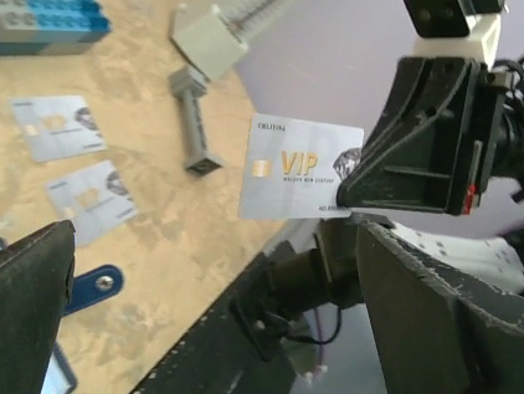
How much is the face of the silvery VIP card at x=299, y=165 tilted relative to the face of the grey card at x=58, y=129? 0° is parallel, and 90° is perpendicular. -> 45 deg.
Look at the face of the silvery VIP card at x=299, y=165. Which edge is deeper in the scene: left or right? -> The right edge.
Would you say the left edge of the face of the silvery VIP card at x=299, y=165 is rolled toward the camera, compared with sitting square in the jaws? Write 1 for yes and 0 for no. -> 1
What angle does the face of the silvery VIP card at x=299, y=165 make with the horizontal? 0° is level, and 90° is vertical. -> 45 deg.
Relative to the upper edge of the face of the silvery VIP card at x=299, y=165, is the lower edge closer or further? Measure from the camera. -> Further.
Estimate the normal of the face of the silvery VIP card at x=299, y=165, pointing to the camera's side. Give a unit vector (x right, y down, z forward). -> (0.60, 0.21, -0.77)
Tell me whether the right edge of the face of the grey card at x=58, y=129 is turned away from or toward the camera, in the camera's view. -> Away from the camera.
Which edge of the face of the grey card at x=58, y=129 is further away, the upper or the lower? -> The upper edge.
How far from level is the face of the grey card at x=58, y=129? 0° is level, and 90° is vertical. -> 1 deg.
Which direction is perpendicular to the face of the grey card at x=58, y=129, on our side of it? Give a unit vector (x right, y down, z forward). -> (0.84, -0.40, -0.38)
